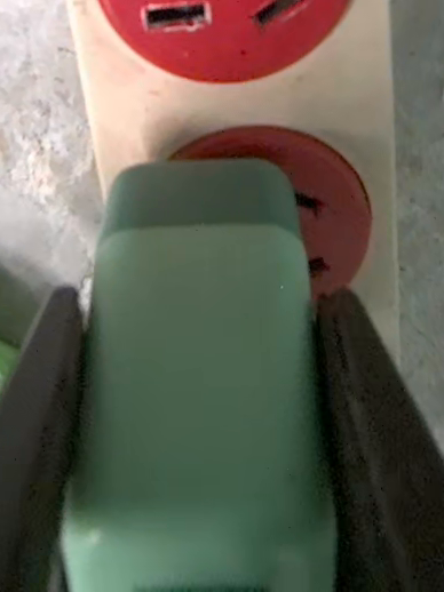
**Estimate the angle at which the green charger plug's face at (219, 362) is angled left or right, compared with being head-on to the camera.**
Left by 1 deg

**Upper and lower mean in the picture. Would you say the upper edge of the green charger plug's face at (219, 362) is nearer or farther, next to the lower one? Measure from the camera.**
Farther

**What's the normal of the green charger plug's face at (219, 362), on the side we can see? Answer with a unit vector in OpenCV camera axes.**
x=-0.01, y=-0.57, z=-0.82

